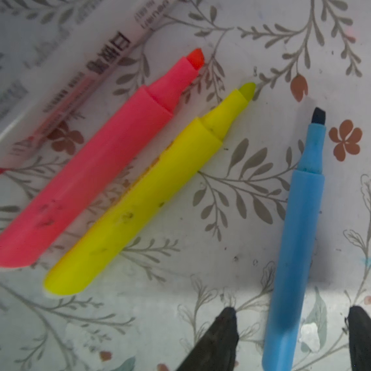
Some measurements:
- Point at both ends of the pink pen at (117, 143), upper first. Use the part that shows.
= (203, 52) and (3, 267)
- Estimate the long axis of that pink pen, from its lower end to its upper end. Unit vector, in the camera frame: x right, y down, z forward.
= [0.64, -0.69, -0.33]
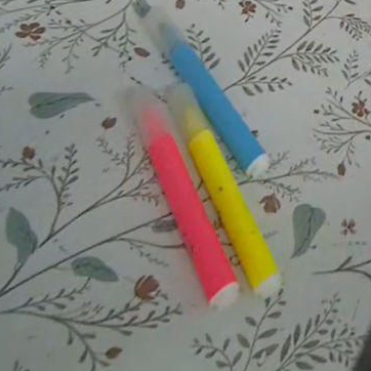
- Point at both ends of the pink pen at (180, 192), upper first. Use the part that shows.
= (137, 84) and (226, 303)
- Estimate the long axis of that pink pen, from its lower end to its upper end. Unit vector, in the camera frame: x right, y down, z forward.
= [-0.39, -0.80, 0.46]
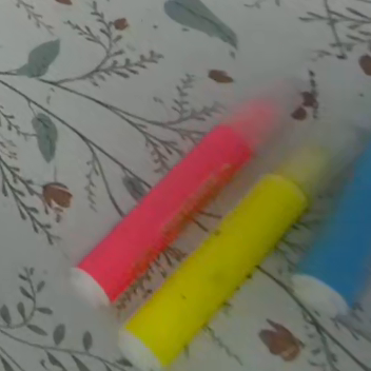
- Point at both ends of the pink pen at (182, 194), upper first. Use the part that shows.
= (288, 86) and (82, 295)
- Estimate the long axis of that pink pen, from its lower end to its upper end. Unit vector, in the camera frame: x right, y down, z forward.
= [0.60, -0.67, 0.43]
